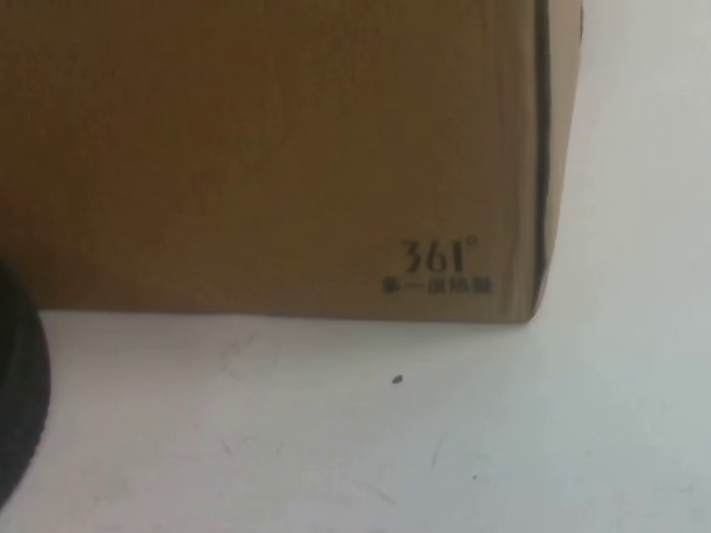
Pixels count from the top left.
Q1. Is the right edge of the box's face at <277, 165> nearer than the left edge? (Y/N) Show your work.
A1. Normal (right, down, forward): (-0.19, 0.60, -0.78)
Result: Y

